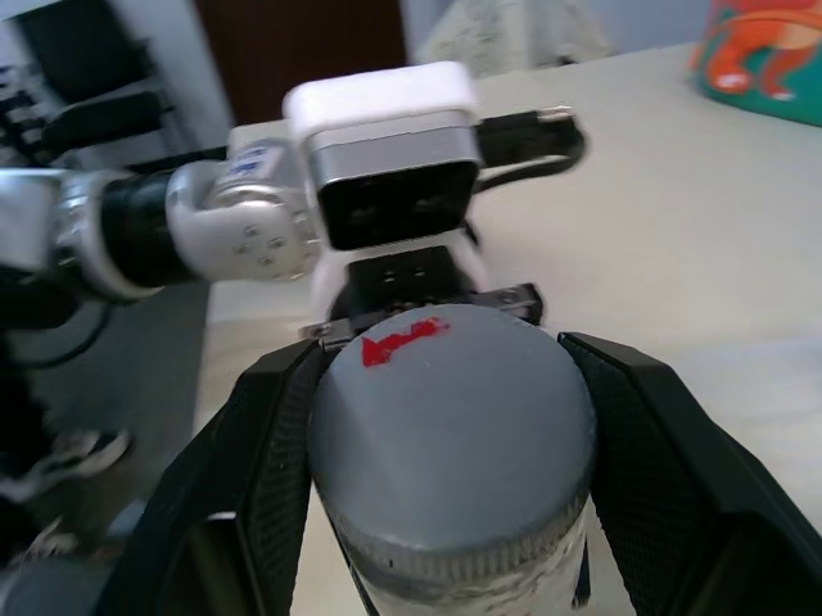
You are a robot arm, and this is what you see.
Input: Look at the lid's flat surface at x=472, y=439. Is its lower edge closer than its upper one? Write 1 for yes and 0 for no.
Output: 1
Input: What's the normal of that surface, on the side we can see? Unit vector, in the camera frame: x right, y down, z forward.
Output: (-0.08, -0.67, -0.74)
